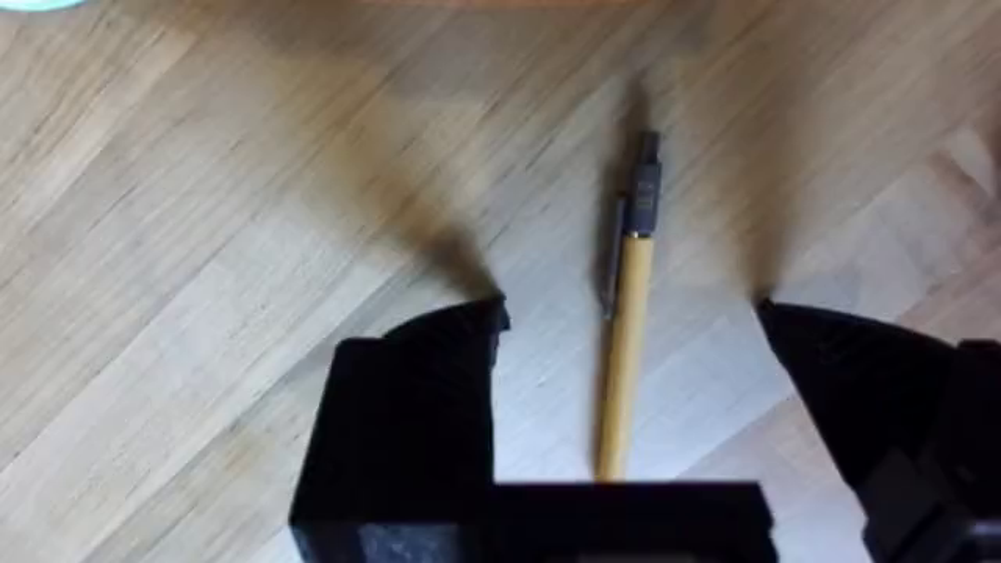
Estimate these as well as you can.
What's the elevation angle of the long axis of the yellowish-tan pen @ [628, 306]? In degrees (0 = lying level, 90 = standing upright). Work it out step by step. Ends: upper [647, 131]; lower [609, 482]
Axis, lower to upper (right, down, forward): [0.02, -0.94, -0.34]
Up: [0.05, 0.31, -0.95]
Result: 2°
